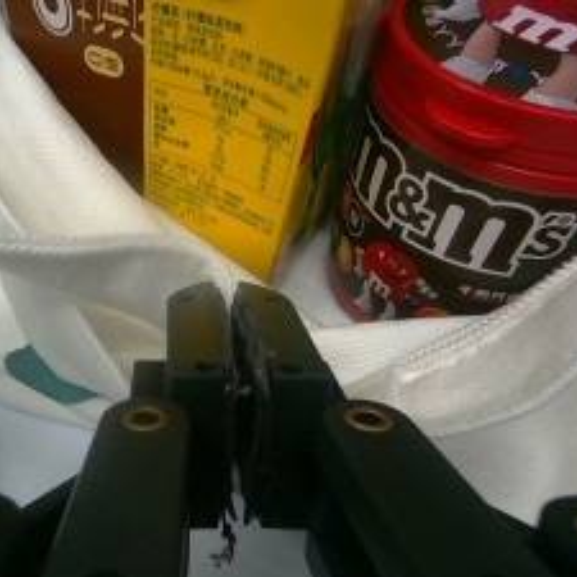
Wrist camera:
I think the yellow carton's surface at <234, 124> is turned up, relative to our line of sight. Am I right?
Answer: No.
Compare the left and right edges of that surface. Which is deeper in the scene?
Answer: Left.
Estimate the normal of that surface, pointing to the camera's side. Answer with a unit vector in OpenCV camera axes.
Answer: x=-0.42, y=0.61, z=-0.67
